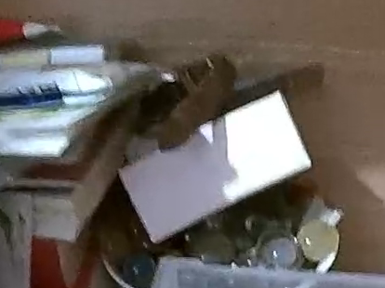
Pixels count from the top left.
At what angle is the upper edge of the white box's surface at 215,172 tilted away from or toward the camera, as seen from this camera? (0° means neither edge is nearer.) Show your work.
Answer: Normal (right, down, forward): x=-0.07, y=0.08, z=-0.99
Result: 8° toward.
